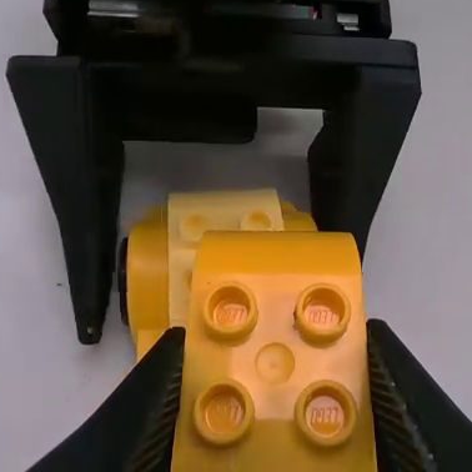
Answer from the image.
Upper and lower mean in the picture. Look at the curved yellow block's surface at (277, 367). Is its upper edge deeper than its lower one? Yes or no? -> Yes
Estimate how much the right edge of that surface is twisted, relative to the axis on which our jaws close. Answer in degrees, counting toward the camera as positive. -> 0
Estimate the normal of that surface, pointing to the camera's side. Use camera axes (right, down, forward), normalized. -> x=-0.08, y=-0.41, z=-0.91
